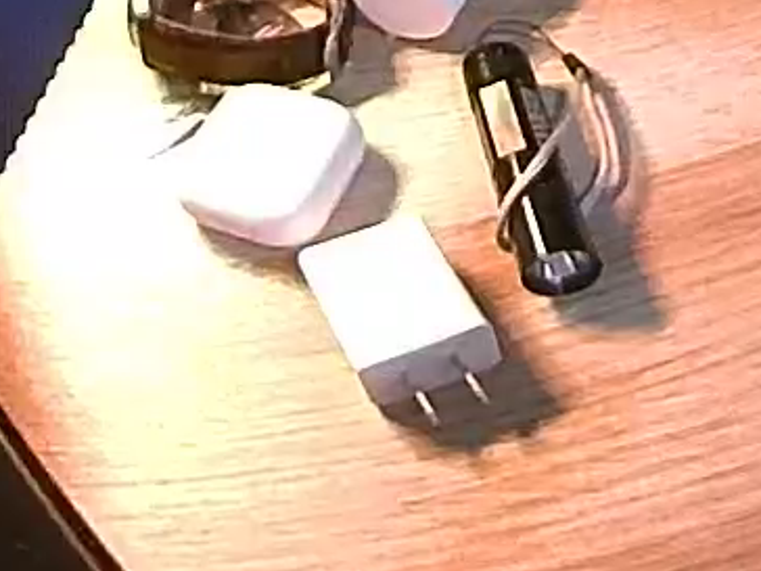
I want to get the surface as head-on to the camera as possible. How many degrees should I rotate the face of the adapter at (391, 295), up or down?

turn it 34 deg down

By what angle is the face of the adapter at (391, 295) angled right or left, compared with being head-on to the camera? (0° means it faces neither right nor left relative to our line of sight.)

13 deg left

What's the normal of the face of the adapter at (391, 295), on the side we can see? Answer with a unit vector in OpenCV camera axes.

[-0.20, -0.55, -0.81]

